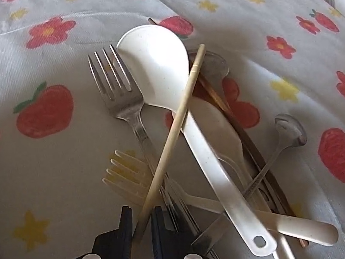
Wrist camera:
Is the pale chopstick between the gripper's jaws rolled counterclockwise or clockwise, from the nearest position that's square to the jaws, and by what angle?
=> 22° CW
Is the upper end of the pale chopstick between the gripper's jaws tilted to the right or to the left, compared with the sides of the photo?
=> Right
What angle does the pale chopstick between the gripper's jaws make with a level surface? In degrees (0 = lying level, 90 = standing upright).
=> 15°
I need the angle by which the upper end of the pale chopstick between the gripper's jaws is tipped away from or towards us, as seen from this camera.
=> 15° away
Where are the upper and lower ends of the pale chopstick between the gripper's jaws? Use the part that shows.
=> [203, 44] and [134, 240]
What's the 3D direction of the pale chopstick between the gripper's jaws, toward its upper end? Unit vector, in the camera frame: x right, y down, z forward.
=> (0.32, -0.91, 0.27)
